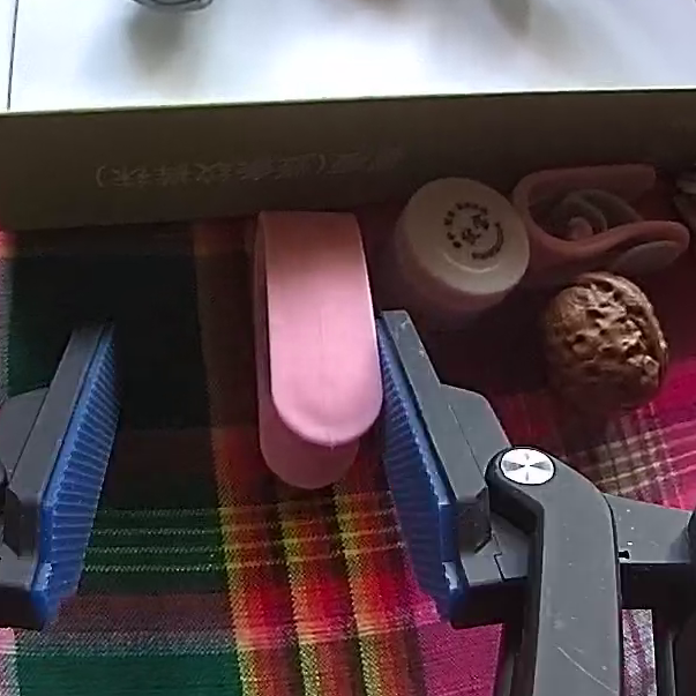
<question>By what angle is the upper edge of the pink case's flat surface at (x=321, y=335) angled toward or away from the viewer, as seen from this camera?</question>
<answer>29 deg away from the viewer</answer>
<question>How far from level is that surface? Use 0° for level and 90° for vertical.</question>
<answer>6 deg</answer>
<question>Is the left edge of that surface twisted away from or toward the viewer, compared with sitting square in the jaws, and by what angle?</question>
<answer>4 deg toward the viewer</answer>
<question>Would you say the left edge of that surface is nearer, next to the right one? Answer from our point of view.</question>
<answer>Yes</answer>
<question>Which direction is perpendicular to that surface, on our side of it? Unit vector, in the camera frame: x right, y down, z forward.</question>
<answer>x=0.20, y=-0.47, z=-0.86</answer>
